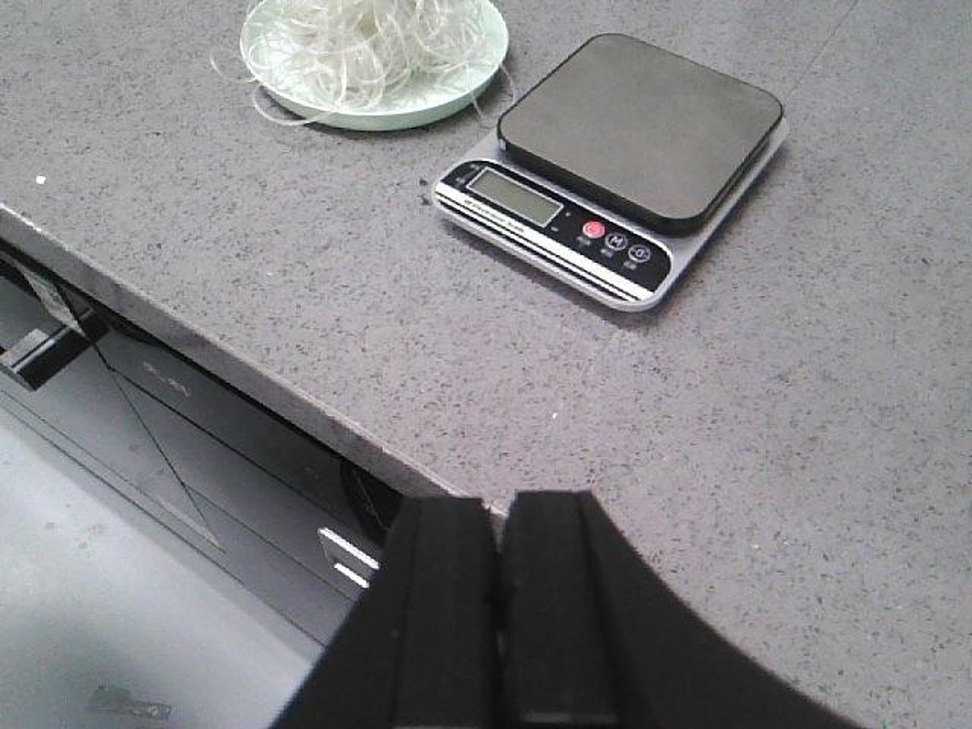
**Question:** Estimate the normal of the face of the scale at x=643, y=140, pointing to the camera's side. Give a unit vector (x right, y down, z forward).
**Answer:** x=0.03, y=-0.57, z=-0.82

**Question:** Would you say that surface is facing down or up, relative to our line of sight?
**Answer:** up

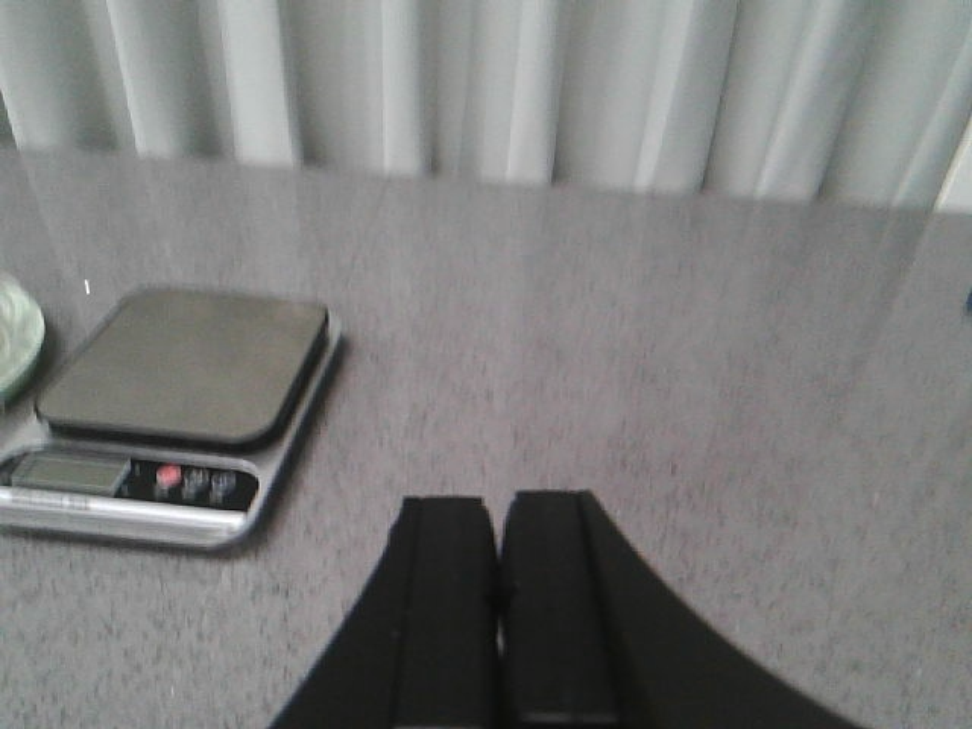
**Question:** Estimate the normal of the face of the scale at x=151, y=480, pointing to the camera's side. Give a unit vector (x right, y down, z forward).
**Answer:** x=0.04, y=-0.71, z=-0.70

